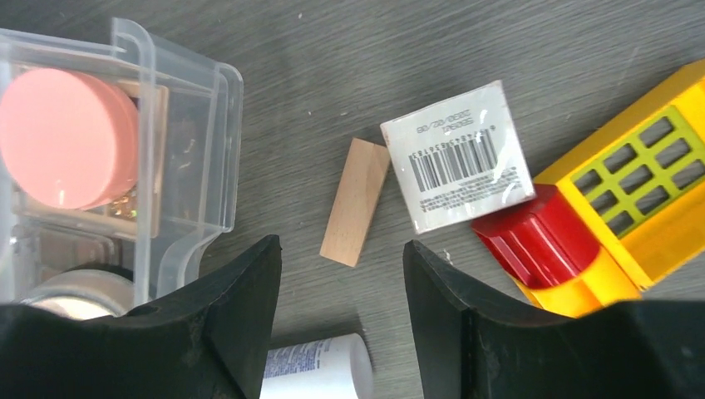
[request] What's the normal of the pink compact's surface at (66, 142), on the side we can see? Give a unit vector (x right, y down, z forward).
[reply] x=-0.14, y=0.17, z=-0.98
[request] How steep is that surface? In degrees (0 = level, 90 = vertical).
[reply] 3 deg
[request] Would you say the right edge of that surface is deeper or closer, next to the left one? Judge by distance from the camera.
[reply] closer
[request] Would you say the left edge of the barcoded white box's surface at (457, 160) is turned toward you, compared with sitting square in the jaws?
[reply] no
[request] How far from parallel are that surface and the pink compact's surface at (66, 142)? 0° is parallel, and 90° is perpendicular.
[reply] 3 deg
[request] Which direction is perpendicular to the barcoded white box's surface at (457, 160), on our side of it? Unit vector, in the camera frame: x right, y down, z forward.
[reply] x=-0.19, y=0.14, z=-0.97
